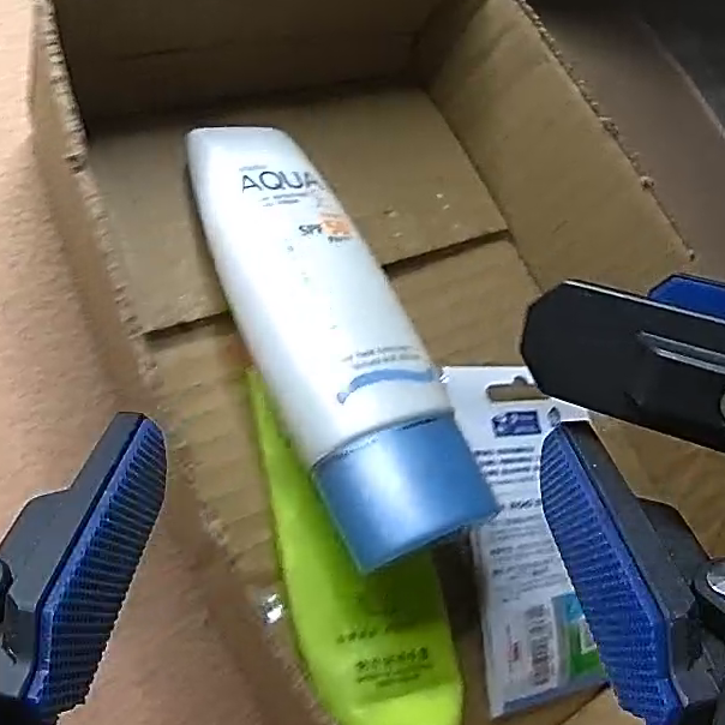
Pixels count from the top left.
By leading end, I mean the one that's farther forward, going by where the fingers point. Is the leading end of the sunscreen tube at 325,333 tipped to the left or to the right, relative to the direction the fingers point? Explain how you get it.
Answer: Ends: upper 219,117; lower 435,546
Axis, lower to upper (right, down, forward): x=-0.43, y=-0.83, z=0.36
Fingers: x=-0.02, y=-0.43, z=0.90
Result: Left
